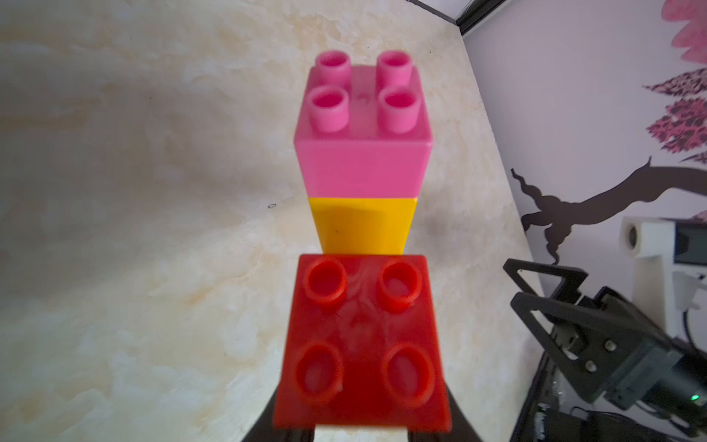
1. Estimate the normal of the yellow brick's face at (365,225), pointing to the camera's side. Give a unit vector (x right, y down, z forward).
x=-0.02, y=0.81, z=-0.59
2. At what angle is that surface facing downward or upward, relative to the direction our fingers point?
downward by 25 degrees
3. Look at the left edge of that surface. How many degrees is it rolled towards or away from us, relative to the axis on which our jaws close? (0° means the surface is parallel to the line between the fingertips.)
away from us by 1 degree
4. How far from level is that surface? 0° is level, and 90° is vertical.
73 degrees
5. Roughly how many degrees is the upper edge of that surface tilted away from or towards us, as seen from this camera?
towards us by 55 degrees
